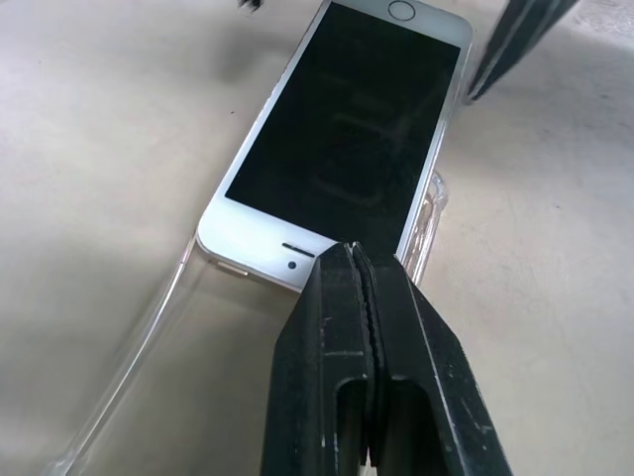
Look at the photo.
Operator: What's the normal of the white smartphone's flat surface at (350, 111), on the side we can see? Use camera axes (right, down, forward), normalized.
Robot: (0.09, -0.36, -0.93)
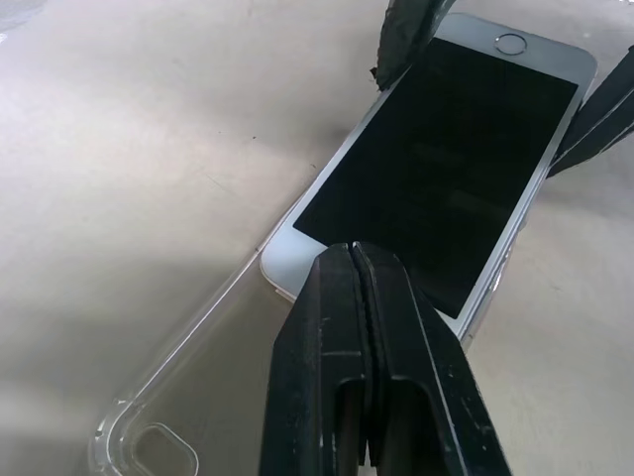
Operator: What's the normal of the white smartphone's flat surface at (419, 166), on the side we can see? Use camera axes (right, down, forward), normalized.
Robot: (-0.15, -0.41, -0.90)
